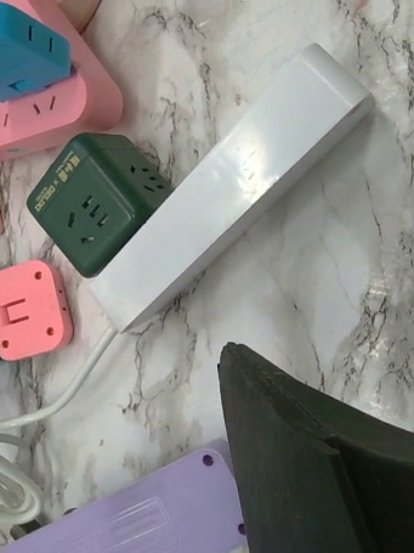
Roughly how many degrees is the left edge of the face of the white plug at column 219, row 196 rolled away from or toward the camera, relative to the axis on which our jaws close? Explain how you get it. Normal (right, down, forward): [-0.35, 0.17, -0.92]
Line between the fingertips: [0.99, 0.00, 0.15]
Result: 29° away.
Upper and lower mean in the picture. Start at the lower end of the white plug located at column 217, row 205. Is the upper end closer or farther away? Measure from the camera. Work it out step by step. Ends: upper column 349, row 72; lower column 105, row 318
Axis, lower to upper (right, down, forward): [0.68, -0.63, -0.37]
Result: Closer.
